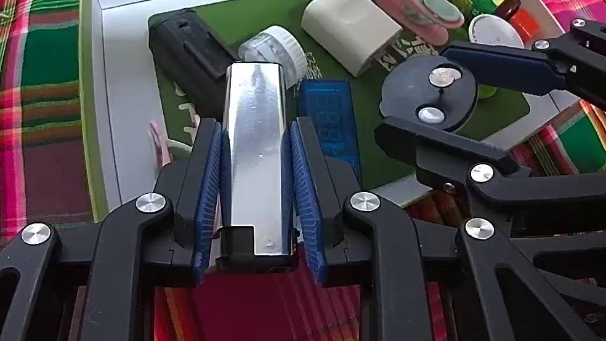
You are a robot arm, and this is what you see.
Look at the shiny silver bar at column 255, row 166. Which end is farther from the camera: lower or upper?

upper

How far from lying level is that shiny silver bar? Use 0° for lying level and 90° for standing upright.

9°

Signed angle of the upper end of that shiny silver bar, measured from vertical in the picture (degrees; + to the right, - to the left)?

-1

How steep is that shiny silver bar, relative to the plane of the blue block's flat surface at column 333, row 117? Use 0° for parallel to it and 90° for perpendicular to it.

11°

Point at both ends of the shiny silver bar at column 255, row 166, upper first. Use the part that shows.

column 253, row 61 and column 257, row 270

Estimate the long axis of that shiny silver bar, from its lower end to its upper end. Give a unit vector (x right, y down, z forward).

[-0.09, -0.88, 0.46]

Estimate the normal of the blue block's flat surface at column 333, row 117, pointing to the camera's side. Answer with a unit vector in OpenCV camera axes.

[0.18, -0.29, -0.94]

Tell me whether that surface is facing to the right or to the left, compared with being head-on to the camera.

right

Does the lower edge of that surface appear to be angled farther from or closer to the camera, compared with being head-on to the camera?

closer

